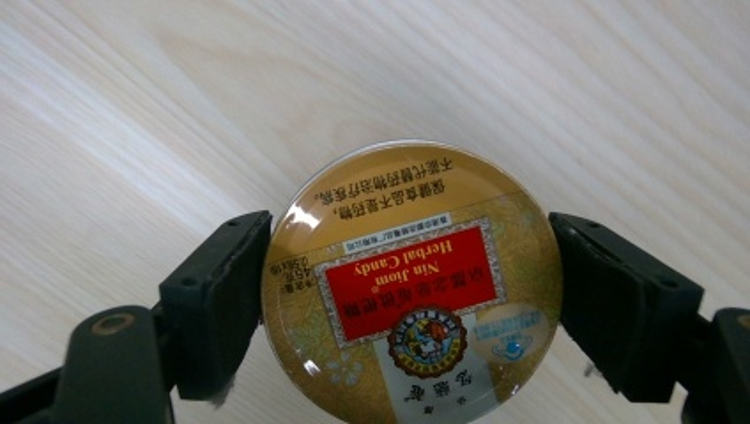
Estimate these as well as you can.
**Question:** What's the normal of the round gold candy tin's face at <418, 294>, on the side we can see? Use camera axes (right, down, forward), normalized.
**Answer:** [0.05, 0.12, -0.99]

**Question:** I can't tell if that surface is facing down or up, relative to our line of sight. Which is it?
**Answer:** down

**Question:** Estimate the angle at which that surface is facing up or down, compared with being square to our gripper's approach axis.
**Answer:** up by 11 deg

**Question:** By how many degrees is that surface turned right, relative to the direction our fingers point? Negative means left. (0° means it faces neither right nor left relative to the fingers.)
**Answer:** 2

